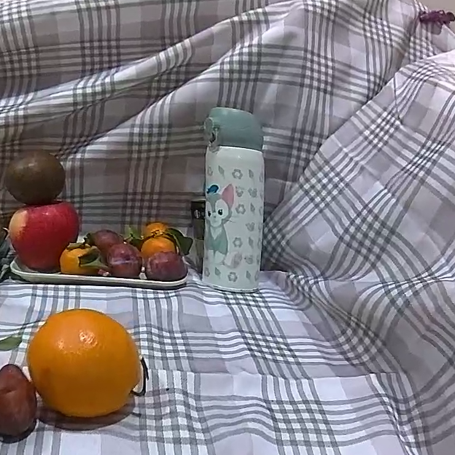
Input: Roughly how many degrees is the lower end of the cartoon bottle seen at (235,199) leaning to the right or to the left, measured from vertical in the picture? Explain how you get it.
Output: Ends: lower (230,291); upper (233,108)
Result: 1 degree to the left
